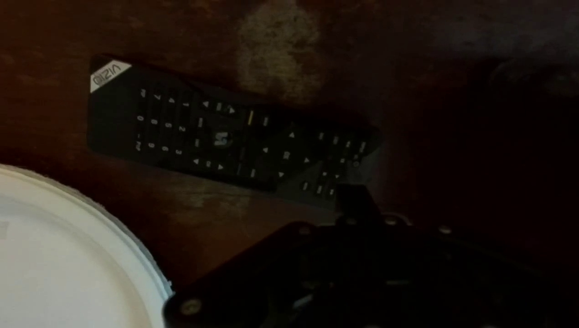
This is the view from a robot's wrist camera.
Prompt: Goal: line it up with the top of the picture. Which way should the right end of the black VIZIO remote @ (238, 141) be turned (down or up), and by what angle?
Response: Turn it up by 16°.

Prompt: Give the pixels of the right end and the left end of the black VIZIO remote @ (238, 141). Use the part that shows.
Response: (372, 179) and (82, 98)

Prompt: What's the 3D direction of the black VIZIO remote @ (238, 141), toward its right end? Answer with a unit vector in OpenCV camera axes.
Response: (0.95, 0.27, 0.13)

